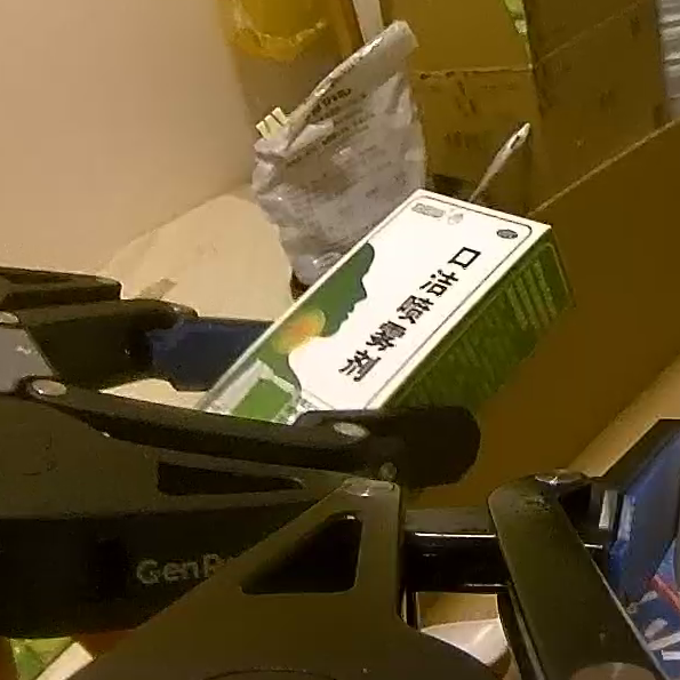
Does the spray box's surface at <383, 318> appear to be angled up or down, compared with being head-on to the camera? Up
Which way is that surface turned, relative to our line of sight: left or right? Left
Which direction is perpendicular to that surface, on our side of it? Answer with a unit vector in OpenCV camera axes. [-0.41, -0.68, -0.61]
